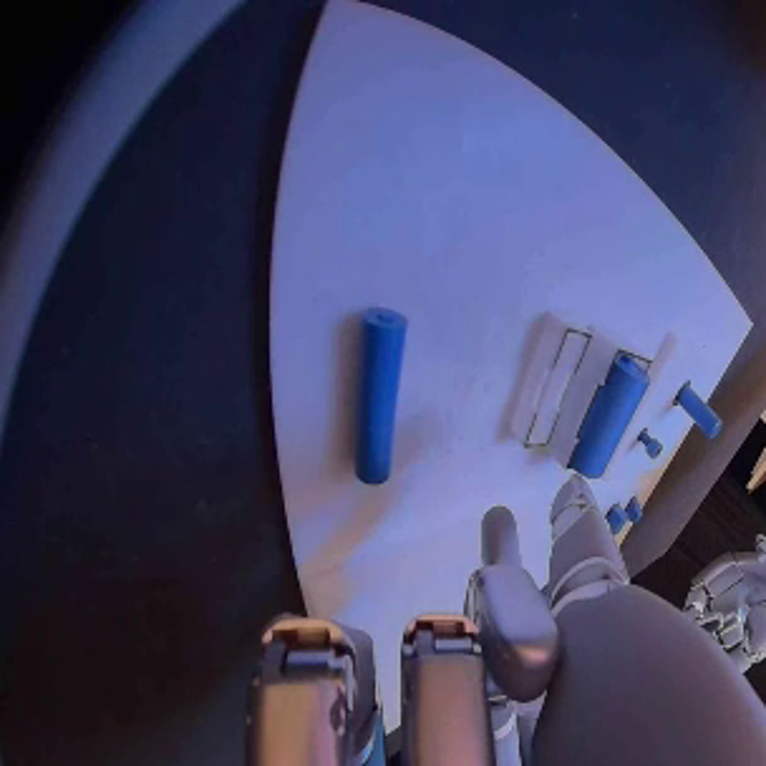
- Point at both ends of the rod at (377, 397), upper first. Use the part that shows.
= (387, 310) and (372, 482)
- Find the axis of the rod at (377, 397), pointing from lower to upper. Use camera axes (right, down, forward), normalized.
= [0.09, -0.90, -0.43]
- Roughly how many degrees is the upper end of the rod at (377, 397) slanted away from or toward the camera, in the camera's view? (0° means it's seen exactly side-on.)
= 28 degrees toward
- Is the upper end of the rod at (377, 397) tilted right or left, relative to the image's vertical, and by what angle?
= 5 degrees right
